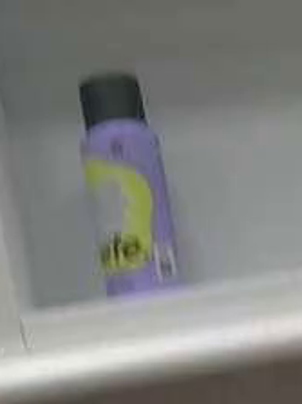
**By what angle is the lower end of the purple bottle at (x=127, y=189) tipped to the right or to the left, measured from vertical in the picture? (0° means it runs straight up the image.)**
10° right

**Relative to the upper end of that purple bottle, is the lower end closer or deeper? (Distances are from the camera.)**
closer

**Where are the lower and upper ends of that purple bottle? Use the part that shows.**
(x=145, y=292) and (x=106, y=75)

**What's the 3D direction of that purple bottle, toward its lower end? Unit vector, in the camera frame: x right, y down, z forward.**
x=0.16, y=0.95, z=-0.26

